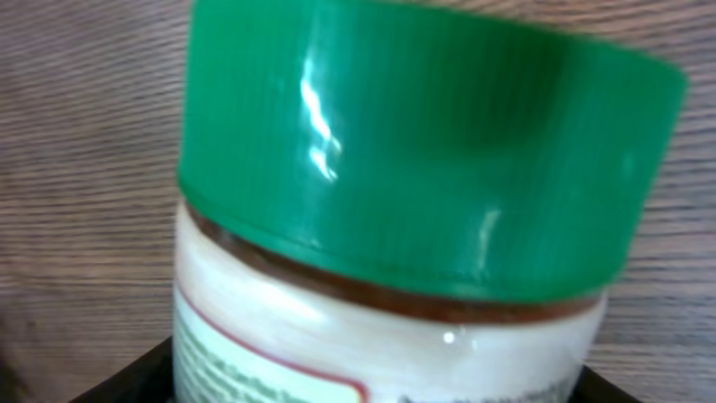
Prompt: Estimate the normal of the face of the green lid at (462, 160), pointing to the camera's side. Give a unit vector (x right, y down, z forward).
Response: x=-0.16, y=0.24, z=-0.96

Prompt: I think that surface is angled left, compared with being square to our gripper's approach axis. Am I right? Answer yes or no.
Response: Yes.

